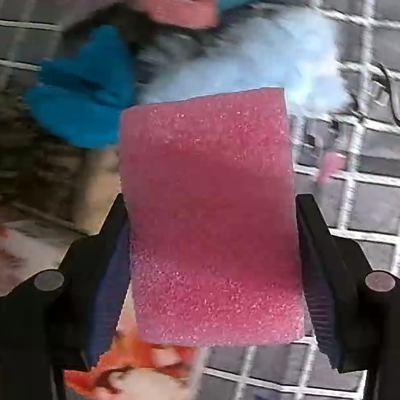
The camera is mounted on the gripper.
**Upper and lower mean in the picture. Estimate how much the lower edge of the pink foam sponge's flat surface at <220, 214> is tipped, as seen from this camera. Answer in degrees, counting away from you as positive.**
6

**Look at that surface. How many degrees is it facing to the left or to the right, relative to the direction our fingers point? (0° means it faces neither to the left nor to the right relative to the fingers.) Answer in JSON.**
{"direction": "left", "degrees": 16}

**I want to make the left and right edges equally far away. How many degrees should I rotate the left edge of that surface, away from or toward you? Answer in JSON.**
{"turn": "toward", "degrees": 13}

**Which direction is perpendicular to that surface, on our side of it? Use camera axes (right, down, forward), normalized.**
[-0.28, 0.07, -0.96]

